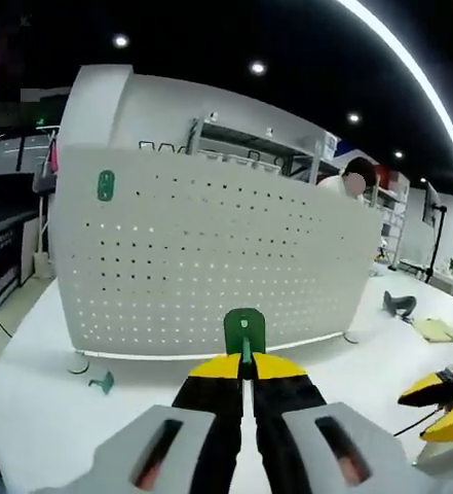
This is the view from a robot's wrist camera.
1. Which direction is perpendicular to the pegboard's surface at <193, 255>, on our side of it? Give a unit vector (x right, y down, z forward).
[0.30, 0.27, -0.92]
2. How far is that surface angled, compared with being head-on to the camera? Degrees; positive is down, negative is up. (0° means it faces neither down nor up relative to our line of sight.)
18
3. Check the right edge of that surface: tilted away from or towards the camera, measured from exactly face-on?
away from the camera
